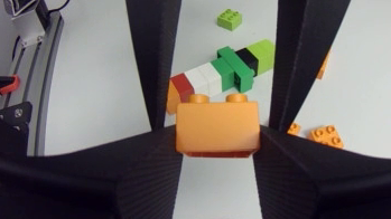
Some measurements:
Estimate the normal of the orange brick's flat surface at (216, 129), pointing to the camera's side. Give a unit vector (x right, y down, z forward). [-0.11, -0.18, -0.98]
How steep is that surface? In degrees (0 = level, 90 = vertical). 25 deg.
